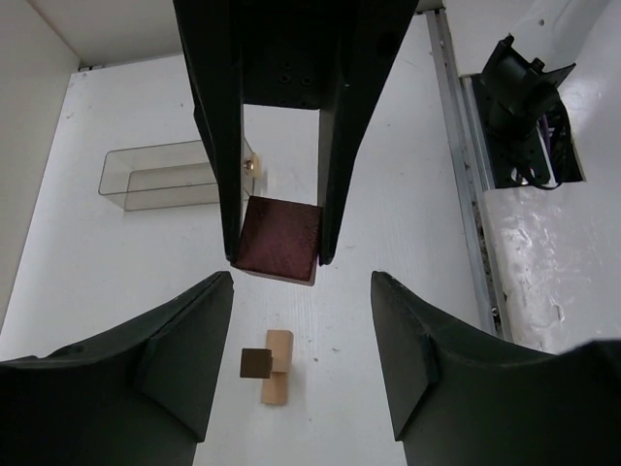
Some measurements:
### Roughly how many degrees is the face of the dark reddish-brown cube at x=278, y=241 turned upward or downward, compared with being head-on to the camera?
11° up.

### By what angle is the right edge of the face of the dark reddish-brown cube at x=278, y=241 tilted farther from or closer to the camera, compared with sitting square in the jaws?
2° closer.

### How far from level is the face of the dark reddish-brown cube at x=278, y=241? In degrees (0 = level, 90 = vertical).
12°.

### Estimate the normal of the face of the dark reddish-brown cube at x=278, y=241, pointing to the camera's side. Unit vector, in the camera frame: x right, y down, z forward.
x=-0.04, y=-0.22, z=-0.98

